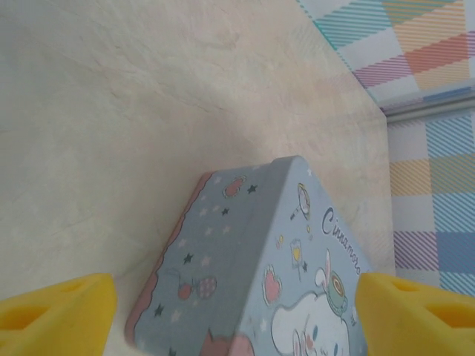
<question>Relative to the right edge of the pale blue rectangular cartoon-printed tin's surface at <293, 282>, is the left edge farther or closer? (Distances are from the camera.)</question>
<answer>Closer.</answer>
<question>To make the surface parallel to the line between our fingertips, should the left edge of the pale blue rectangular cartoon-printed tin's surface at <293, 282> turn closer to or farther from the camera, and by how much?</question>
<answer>Turn it 49° farther from the camera.</answer>
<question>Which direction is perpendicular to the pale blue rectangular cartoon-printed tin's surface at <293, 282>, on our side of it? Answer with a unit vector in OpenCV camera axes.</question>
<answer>(0.77, -0.08, -0.64)</answer>
